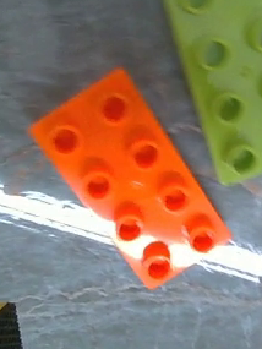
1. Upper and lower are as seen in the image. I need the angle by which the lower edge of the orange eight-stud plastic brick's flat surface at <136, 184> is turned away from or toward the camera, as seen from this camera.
18° away.
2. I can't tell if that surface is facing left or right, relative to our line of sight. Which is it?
Right.
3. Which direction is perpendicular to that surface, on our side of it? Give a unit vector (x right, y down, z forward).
x=0.13, y=0.29, z=-0.95
